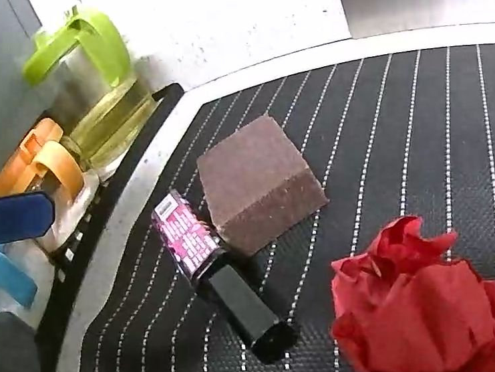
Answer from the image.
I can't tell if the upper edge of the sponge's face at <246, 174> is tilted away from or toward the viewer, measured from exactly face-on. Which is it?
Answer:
away from the viewer
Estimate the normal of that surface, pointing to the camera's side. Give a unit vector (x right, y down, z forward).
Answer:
x=-0.50, y=-0.67, z=-0.55
